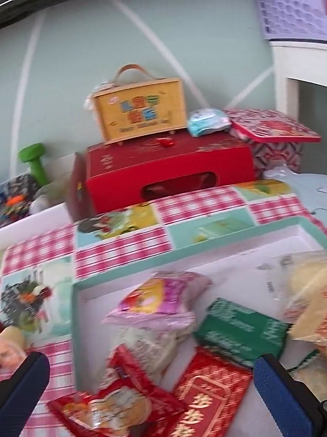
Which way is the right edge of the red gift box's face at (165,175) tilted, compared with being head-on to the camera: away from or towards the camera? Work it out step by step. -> Normal (right, down, forward): [0.19, 0.19, -0.96]
Result: Away from the camera.
